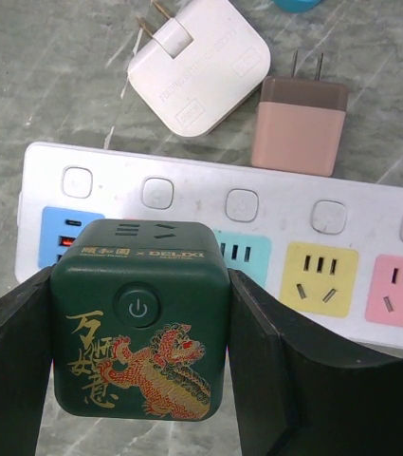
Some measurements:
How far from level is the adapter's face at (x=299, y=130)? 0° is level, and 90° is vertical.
1 deg

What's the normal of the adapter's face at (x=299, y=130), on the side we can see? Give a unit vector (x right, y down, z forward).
x=-0.02, y=0.13, z=-0.99

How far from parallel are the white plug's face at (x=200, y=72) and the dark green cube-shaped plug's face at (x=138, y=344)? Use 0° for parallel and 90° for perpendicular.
6 deg

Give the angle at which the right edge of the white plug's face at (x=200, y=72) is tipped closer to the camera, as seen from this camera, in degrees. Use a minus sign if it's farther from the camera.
2

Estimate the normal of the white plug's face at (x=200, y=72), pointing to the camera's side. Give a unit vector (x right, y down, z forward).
x=-0.03, y=0.10, z=-0.99

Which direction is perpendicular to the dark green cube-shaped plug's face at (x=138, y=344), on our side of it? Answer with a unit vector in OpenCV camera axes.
x=0.02, y=0.18, z=-0.98

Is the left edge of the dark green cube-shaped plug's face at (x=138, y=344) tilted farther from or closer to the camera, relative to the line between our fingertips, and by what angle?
farther by 4 deg

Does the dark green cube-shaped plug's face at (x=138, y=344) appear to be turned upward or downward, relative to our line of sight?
down

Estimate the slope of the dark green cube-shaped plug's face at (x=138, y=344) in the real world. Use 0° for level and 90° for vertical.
5 deg

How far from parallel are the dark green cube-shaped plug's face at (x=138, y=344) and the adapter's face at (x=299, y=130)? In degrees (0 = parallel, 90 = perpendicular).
4 deg

